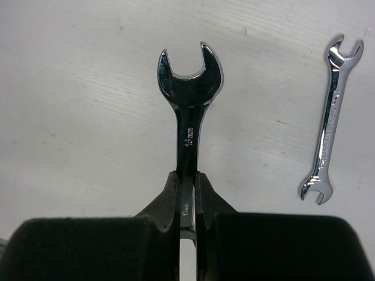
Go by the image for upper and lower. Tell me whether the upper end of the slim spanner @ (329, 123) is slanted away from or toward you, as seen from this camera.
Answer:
Toward
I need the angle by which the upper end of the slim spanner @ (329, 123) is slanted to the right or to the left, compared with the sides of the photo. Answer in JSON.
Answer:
{"direction": "right", "degrees": 11}
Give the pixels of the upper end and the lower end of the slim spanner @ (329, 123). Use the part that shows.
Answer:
(346, 34) and (314, 203)
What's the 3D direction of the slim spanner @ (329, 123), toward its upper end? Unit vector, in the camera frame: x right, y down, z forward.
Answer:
[-0.04, -0.93, -0.36]
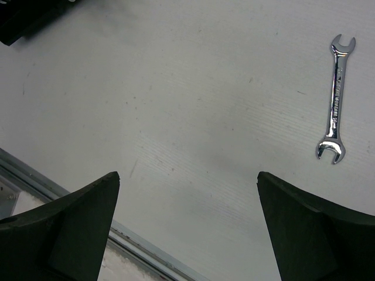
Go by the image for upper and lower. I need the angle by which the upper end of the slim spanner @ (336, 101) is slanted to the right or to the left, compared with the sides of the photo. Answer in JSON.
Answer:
{"direction": "right", "degrees": 7}
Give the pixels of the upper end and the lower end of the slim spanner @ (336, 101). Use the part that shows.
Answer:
(344, 34) and (329, 163)
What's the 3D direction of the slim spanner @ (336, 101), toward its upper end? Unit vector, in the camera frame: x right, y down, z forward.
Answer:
[0.11, -0.99, -0.01]
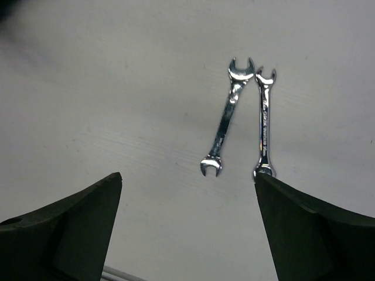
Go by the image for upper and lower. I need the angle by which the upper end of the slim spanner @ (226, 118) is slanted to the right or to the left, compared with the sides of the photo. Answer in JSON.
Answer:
{"direction": "right", "degrees": 18}
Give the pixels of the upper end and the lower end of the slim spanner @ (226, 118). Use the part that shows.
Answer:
(245, 56) and (207, 176)
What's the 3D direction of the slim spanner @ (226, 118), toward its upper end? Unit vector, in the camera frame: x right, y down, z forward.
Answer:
[0.28, -0.94, -0.19]
